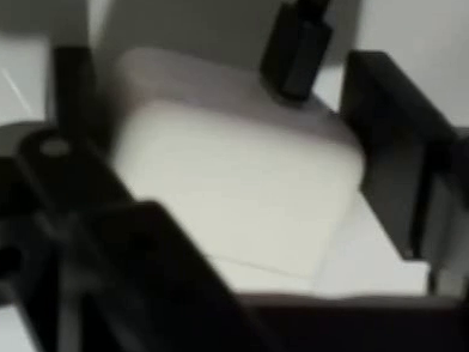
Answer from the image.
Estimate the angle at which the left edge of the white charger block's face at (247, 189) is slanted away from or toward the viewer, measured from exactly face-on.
Toward by 15 degrees
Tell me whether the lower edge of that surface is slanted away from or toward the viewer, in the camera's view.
Away
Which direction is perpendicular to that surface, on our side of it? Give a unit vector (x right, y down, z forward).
(0.22, 0.48, -0.85)
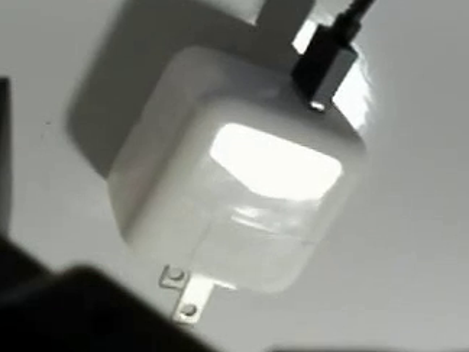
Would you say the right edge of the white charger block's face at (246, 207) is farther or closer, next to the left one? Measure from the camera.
Farther
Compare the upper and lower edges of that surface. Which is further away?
Lower
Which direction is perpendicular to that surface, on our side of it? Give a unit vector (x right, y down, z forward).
(0.23, 0.60, -0.77)
